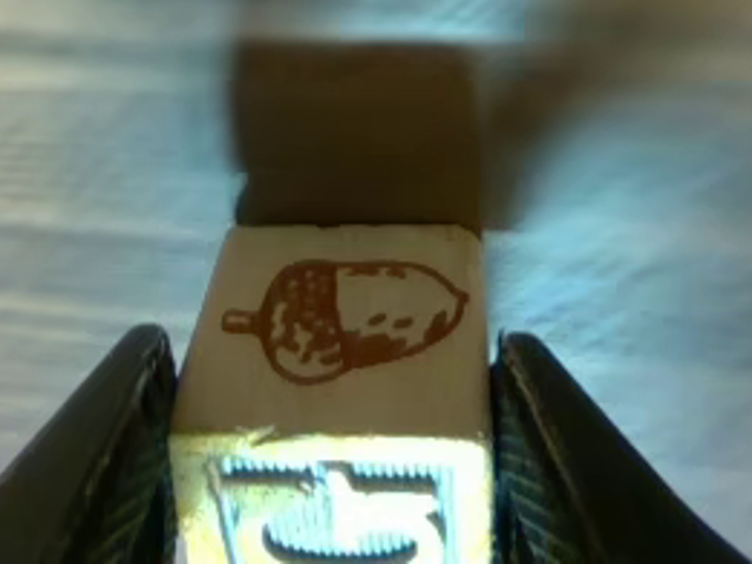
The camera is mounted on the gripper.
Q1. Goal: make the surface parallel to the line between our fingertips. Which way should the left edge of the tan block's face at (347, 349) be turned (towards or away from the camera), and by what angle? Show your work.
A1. Normal (right, down, forward): x=-0.03, y=-0.78, z=-0.63
Line between the fingertips: x=1.00, y=0.00, z=0.04
Result: turn it 3° towards the camera

